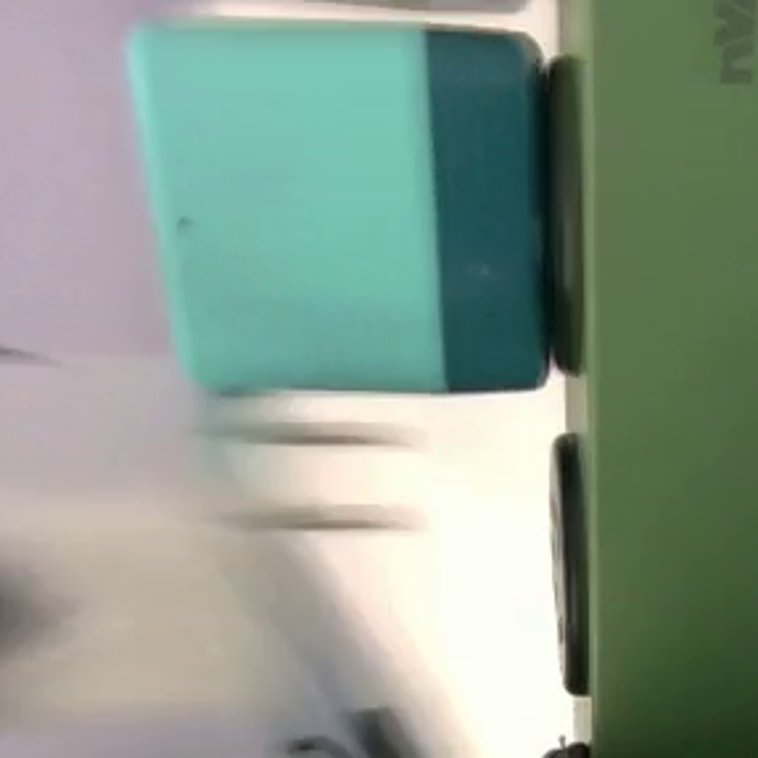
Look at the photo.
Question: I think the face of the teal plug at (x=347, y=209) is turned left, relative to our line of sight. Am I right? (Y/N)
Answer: Y

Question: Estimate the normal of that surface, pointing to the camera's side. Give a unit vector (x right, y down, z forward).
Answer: x=-0.17, y=0.23, z=-0.96

